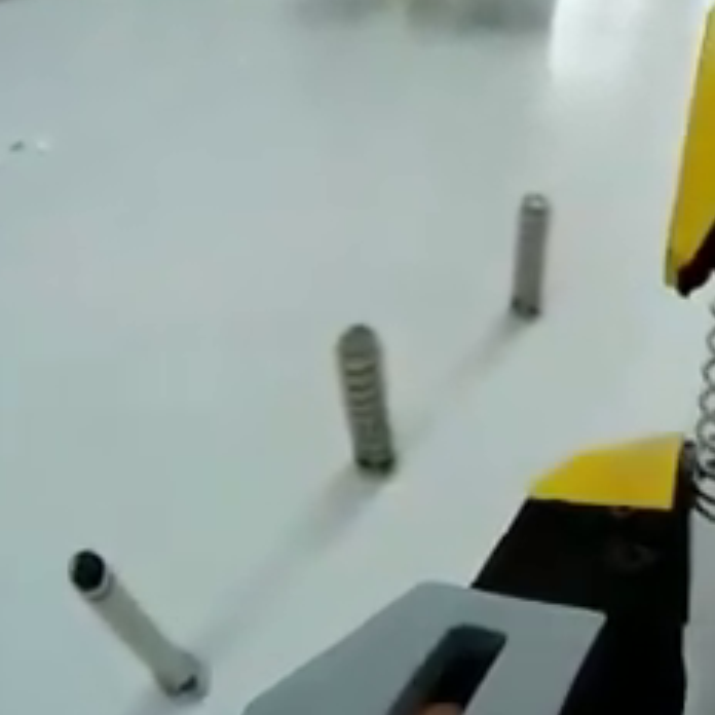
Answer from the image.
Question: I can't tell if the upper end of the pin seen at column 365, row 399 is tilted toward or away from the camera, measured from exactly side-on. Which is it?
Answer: Toward the camera

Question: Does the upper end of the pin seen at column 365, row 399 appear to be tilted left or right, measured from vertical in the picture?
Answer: Left

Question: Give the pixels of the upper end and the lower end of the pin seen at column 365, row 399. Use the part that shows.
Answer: column 354, row 325 and column 379, row 473

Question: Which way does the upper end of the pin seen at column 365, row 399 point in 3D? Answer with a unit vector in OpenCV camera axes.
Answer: (-0.08, -0.75, -0.66)

